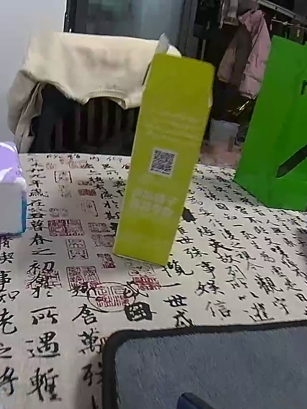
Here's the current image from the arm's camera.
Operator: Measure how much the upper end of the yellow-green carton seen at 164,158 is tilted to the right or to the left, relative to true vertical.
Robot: right by 1°
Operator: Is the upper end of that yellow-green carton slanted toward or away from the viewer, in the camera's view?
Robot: toward
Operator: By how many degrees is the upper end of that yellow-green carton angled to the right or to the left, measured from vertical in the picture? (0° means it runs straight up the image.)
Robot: right by 12°
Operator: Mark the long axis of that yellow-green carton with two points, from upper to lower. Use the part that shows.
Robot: 184,57 and 140,261
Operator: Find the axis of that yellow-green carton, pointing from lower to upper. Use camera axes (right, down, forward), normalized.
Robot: [0.21, -0.89, -0.40]
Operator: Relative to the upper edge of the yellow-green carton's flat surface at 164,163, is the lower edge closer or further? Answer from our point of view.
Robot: further
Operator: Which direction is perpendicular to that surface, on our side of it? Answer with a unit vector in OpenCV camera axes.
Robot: [-0.12, 0.38, -0.92]
